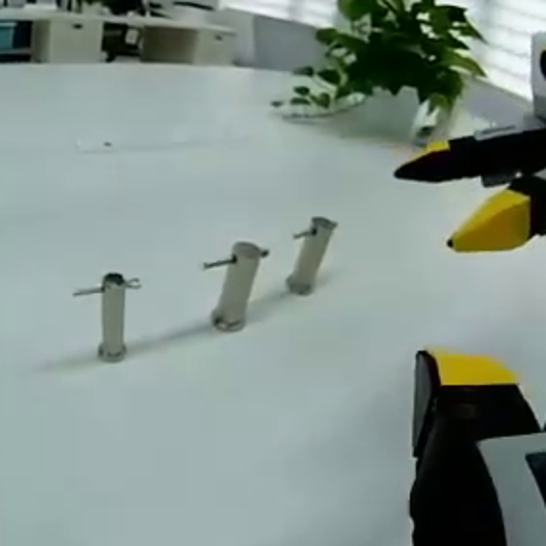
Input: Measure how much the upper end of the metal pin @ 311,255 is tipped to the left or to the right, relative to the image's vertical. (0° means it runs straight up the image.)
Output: 19 degrees to the right
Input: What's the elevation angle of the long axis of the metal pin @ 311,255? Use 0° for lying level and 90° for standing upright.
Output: 87 degrees
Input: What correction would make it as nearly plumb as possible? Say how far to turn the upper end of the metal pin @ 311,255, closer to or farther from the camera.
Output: Turn it 3 degrees closer to the camera
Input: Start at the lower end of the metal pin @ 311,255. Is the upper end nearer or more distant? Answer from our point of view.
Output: Nearer
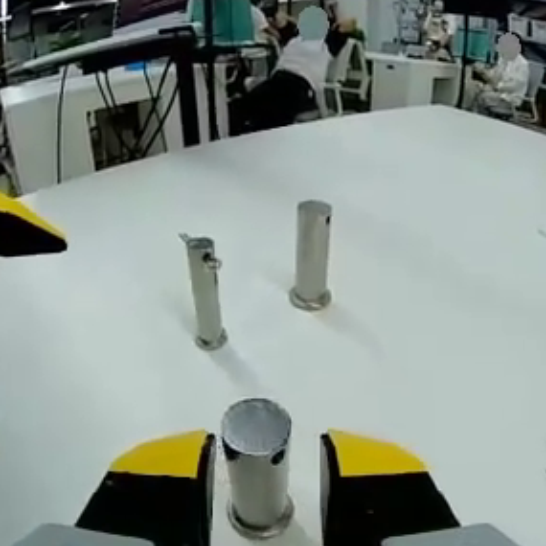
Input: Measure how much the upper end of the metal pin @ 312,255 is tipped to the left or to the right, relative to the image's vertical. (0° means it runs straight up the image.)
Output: 4 degrees to the right
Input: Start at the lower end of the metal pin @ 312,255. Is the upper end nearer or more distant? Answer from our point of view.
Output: Nearer
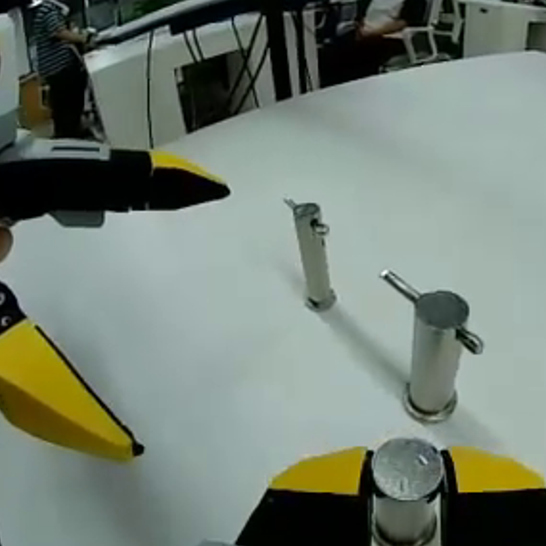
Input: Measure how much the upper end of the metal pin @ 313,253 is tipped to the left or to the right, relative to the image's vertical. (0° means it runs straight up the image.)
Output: 8 degrees to the left
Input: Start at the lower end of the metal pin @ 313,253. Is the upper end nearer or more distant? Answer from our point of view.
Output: Nearer
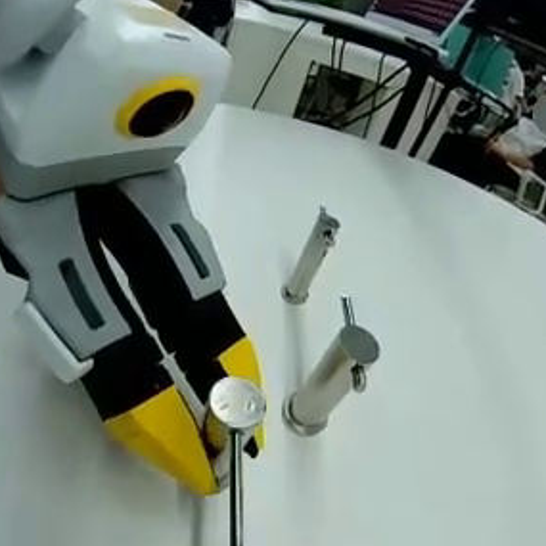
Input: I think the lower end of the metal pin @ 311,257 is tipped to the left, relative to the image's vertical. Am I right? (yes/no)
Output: Yes
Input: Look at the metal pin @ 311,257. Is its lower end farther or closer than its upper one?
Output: Farther
